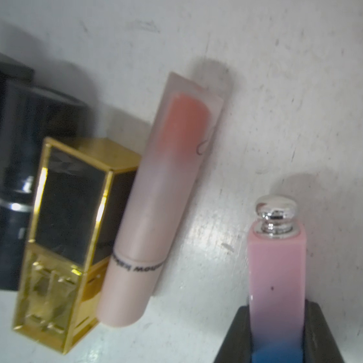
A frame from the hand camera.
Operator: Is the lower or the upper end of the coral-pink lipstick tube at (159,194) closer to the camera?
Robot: The upper end
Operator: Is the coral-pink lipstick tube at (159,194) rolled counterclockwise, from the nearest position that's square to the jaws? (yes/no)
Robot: No
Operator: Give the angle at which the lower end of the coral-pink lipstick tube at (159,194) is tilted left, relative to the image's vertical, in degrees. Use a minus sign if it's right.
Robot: 19
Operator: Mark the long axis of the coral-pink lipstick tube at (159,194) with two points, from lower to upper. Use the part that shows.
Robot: (114,326) and (197,84)
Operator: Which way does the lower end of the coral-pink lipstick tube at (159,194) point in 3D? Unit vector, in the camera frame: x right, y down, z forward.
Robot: x=-0.33, y=0.89, z=0.31
